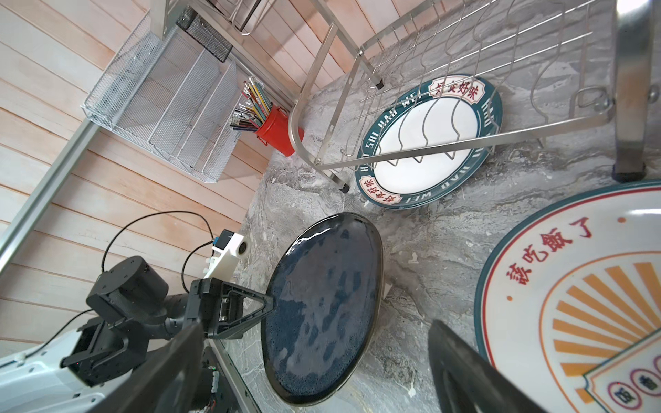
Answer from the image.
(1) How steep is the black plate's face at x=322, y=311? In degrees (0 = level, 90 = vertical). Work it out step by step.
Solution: Normal (right, down, forward): x=-0.67, y=-0.41, z=-0.62
Up: x=-0.67, y=-0.43, z=-0.60
Result: 2°
